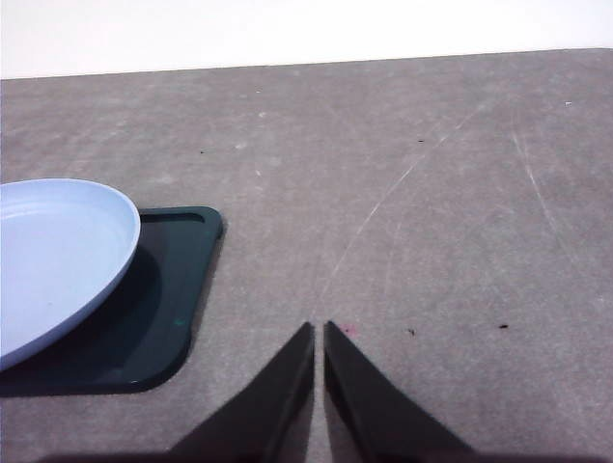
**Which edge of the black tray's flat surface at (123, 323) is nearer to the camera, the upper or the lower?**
The lower edge

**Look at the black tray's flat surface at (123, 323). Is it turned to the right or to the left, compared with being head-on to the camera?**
To the left

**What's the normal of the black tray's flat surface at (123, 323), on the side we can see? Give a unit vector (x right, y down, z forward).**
x=-0.07, y=-0.80, z=-0.59

